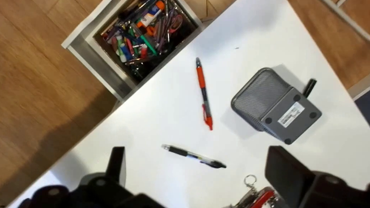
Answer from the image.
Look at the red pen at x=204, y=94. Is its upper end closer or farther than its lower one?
Closer.
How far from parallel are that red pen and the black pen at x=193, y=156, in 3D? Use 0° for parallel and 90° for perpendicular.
55°.
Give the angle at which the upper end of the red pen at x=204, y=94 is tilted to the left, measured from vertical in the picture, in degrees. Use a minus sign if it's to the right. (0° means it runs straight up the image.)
10
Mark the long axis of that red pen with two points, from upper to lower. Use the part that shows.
x=197, y=57 and x=210, y=130
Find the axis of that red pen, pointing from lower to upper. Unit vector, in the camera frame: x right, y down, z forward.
[-0.19, -0.94, -0.28]
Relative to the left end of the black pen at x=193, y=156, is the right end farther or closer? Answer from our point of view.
Farther.
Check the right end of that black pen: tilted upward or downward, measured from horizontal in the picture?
Down.
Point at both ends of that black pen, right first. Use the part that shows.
x=226, y=167 and x=161, y=145
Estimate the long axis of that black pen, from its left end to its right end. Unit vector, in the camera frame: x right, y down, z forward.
[0.90, 0.35, 0.25]
